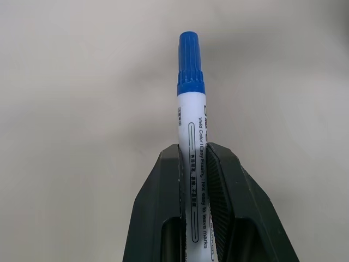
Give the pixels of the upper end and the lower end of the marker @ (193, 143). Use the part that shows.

(186, 31) and (200, 261)

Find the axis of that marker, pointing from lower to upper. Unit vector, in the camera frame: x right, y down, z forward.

x=-0.04, y=-0.98, z=0.19

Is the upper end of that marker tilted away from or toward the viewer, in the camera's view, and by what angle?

9 deg away

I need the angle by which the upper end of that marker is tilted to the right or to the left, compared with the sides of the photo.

3 deg left

